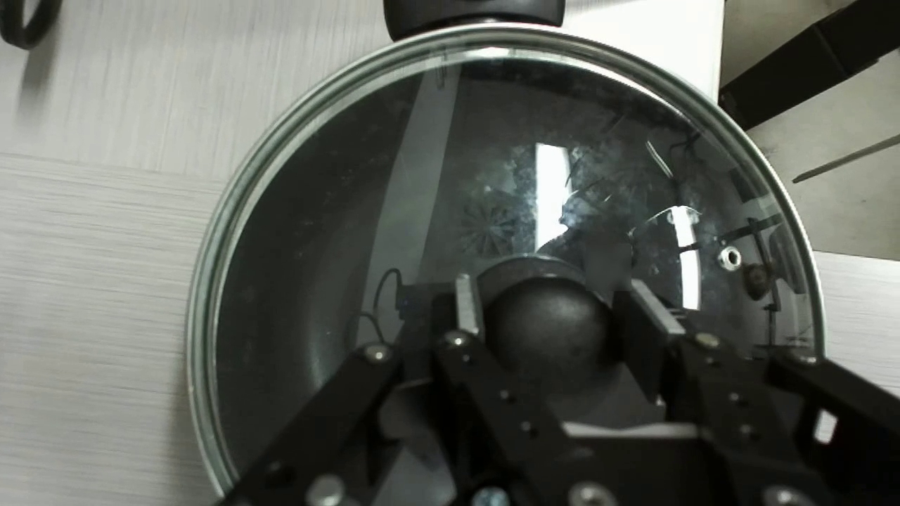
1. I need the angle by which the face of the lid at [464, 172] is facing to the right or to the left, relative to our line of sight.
To the right by 6°.
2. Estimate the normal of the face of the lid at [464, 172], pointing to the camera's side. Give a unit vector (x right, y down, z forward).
[0.08, 0.03, -1.00]
